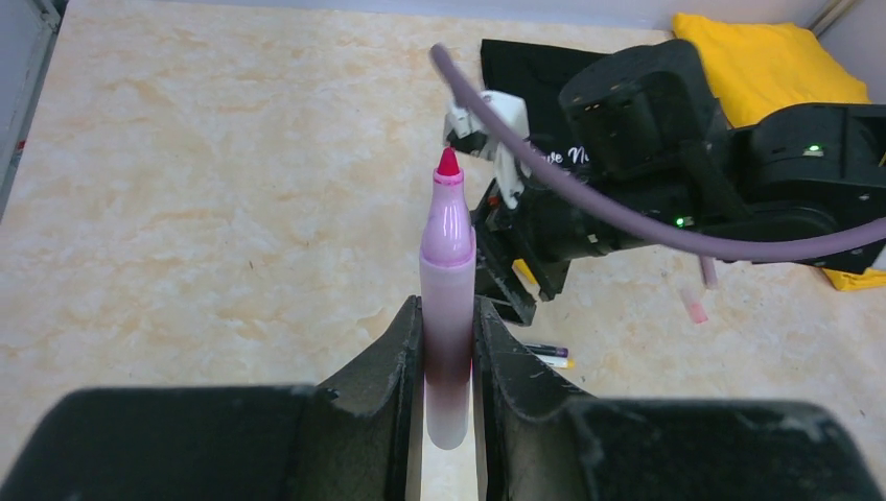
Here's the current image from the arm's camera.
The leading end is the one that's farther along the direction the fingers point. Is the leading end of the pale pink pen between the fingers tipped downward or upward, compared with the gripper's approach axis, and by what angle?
Up by 70 deg
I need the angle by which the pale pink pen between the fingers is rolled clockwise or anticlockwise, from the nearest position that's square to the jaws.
Clockwise by 1 deg
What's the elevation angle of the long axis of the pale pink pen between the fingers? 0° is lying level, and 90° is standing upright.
57 deg
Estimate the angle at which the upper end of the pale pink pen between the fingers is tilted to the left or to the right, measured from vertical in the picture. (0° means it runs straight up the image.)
Right by 1 deg
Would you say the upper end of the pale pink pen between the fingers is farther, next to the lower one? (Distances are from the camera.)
No
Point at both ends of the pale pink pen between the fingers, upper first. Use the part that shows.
column 450, row 148 and column 446, row 449
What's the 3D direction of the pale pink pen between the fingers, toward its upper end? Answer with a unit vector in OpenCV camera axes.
x=0.01, y=-0.87, z=-0.50
